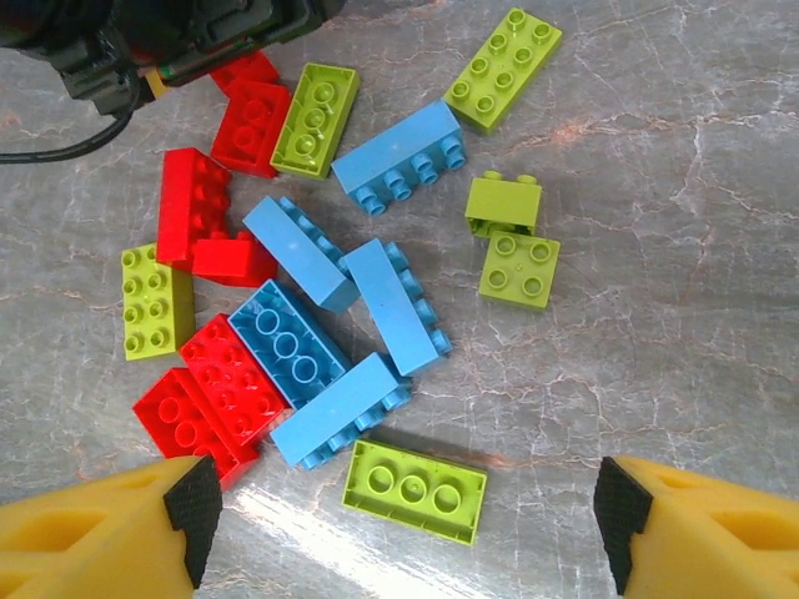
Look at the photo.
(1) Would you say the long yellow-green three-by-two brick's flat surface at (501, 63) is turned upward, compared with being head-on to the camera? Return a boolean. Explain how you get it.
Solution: Normal (right, down, forward): x=-0.25, y=-0.17, z=-0.95
Result: True
